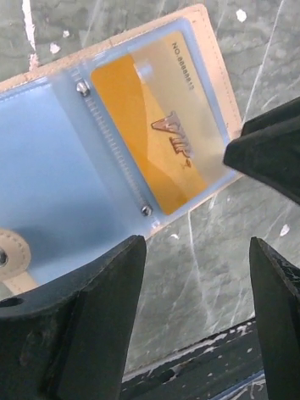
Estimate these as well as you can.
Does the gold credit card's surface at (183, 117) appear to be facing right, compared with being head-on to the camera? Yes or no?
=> Yes.
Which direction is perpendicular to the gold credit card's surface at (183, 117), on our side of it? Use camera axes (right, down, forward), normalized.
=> x=0.46, y=0.19, z=-0.87
